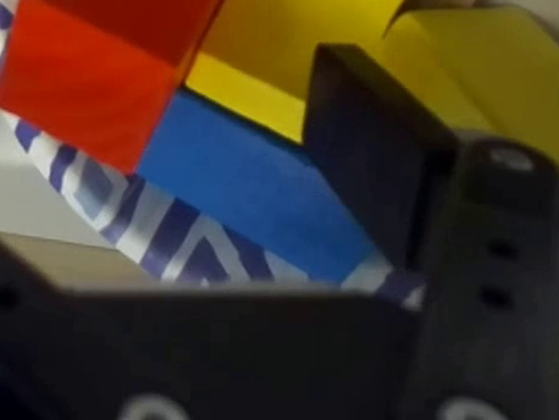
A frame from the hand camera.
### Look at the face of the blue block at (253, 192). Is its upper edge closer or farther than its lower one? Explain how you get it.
Normal (right, down, forward): [-0.24, 0.65, -0.72]
Result: closer

